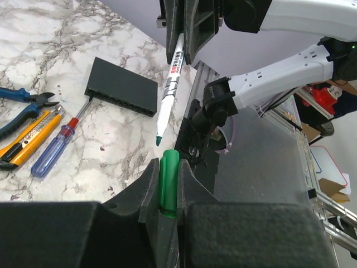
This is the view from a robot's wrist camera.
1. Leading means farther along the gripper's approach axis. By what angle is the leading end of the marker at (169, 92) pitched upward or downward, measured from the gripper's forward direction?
Up by 8°.
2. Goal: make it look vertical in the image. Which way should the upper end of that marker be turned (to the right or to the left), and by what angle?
Turn it left by 14°.
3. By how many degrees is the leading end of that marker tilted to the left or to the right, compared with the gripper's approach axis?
Right by 9°.
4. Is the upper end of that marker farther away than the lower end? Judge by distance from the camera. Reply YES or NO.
YES
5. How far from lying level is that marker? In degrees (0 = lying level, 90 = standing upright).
9°.
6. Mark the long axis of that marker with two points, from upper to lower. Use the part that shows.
(184, 33) and (157, 145)
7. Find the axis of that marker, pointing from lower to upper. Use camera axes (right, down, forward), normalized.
[0.16, -0.84, 0.53]
